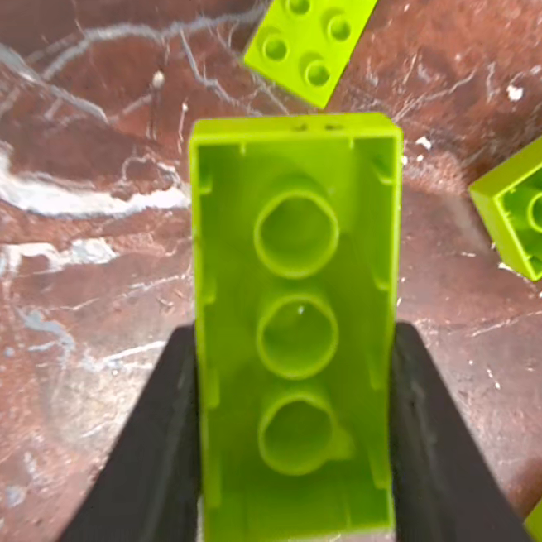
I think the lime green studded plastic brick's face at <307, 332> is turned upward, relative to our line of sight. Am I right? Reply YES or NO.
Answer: NO
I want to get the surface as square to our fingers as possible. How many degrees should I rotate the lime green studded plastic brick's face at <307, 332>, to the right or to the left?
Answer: Turn it left by 3°.
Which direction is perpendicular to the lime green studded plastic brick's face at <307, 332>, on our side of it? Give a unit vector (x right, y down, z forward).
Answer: x=0.03, y=0.40, z=-0.92
